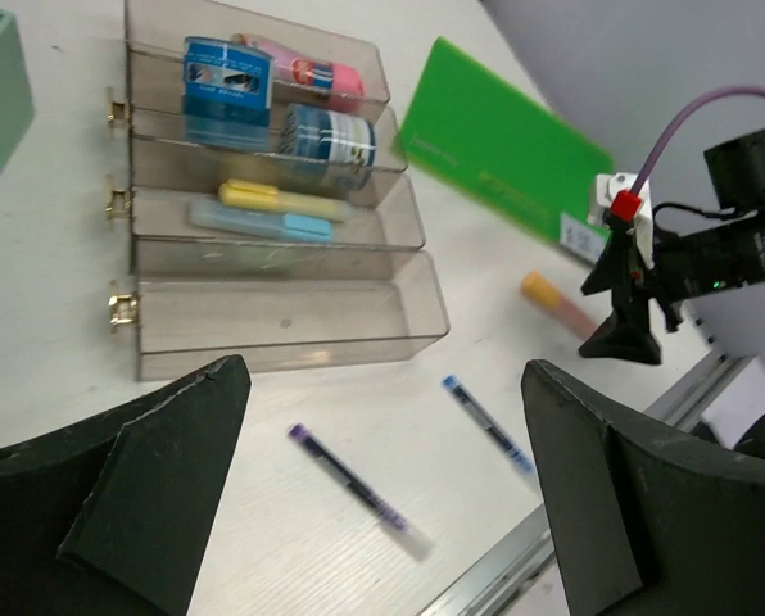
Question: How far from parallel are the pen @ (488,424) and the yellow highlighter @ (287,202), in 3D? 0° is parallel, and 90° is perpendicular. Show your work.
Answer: Ends: upper (446,377); lower (533,474)
Axis, lower to upper (right, down, forward): [-0.67, -0.74, 0.03]
Other ends: right (352,213); left (218,191)
Other axis, left to right: [0.83, 0.04, 0.55]
Result: 55 degrees

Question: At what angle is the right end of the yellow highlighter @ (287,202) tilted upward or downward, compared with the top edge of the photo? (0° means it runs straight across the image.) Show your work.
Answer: Ends: right (352,213); left (218,191)
Result: 9 degrees down

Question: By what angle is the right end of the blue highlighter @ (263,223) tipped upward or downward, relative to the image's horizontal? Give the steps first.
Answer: Ends: right (332,234); left (189,212)
Result: 9 degrees down

